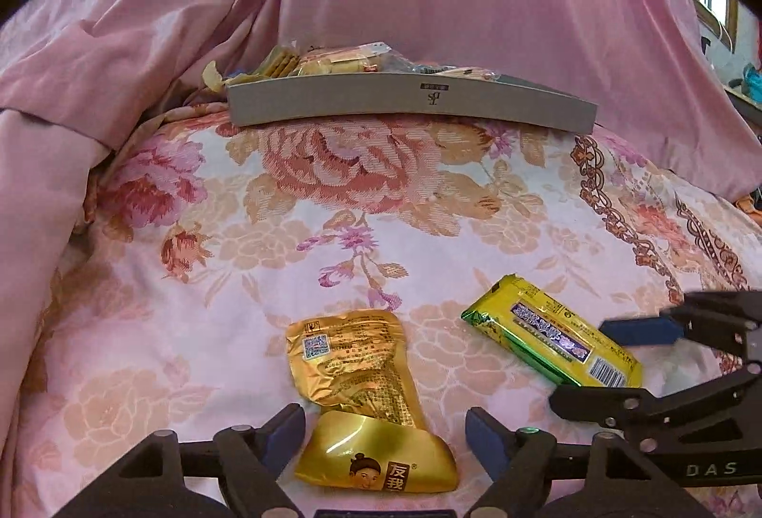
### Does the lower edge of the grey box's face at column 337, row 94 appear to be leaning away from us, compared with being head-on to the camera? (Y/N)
Y

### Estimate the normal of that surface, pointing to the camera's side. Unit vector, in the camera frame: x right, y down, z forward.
[0.15, 0.67, -0.72]

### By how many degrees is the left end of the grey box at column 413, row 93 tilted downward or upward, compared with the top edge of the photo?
Up by 2 deg.

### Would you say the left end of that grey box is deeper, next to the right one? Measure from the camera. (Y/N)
N

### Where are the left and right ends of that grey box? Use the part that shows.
column 229, row 107 and column 595, row 121

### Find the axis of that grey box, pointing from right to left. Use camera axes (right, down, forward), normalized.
[-0.99, 0.08, -0.15]

